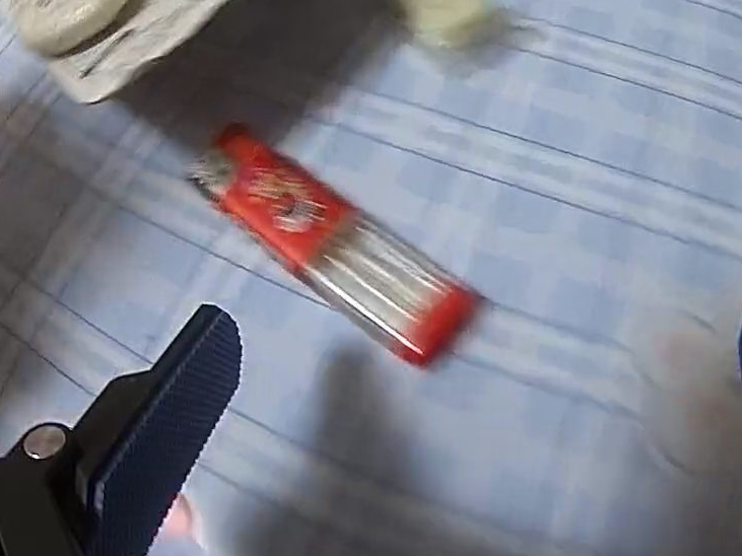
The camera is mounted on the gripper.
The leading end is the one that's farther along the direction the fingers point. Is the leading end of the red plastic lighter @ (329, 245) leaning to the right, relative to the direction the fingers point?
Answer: No
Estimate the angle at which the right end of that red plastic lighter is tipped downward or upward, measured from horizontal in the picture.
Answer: 39 deg down
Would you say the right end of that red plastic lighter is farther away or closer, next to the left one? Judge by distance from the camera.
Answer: Closer
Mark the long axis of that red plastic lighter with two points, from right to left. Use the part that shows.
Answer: (452, 340) and (211, 145)
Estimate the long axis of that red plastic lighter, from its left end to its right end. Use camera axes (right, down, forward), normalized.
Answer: [0.76, 0.59, -0.25]
